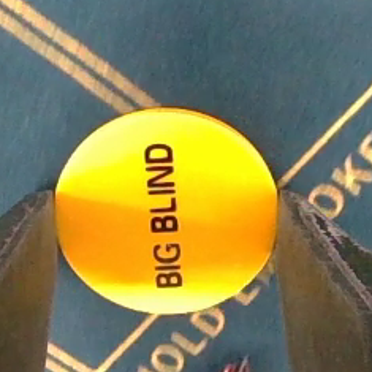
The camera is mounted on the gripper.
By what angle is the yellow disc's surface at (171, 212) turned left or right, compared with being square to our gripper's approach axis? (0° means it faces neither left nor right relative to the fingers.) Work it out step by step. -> Normal (right, down, forward): (0.00, 0.37, -0.93)
Fingers: (-0.01, -0.78, 0.62)
Result: 1 degree left
